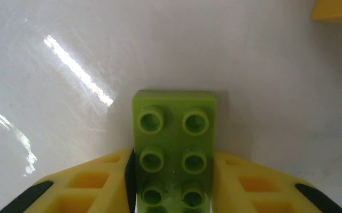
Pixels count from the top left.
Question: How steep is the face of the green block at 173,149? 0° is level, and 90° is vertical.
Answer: 3 deg.

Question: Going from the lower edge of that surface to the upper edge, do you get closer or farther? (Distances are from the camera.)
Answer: Closer.

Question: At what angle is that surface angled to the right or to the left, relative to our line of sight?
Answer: To the left by 1 deg.

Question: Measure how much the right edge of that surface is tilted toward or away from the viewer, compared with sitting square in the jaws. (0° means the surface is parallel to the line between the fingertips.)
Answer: Toward the viewer by 2 deg.

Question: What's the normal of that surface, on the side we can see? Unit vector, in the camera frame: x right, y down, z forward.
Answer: x=-0.03, y=0.31, z=-0.95

